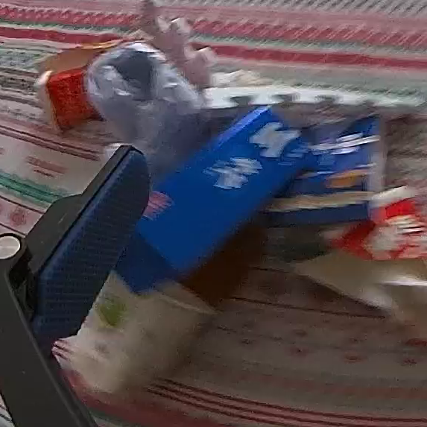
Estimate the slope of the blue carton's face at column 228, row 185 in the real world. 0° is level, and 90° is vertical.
22°
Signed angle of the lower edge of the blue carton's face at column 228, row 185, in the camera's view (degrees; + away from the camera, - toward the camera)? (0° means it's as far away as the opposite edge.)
-26
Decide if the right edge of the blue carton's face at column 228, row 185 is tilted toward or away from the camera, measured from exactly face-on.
away
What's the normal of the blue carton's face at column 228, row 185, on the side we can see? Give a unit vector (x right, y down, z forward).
x=0.13, y=-0.38, z=-0.91
